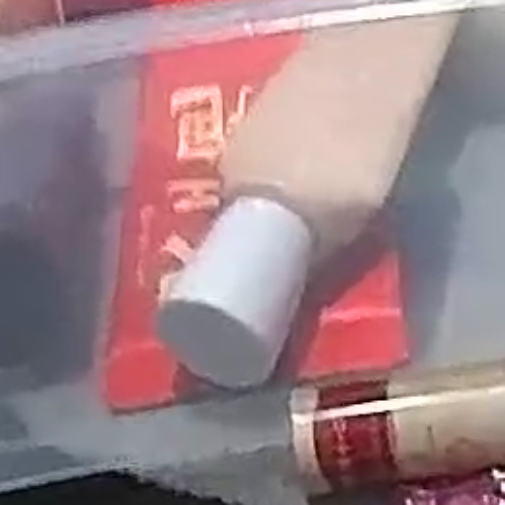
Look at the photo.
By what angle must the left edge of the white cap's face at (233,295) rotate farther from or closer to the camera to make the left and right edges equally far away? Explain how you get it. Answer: Normal (right, down, forward): [-0.04, 0.63, -0.78]
Result: turn it closer to the camera by 3°
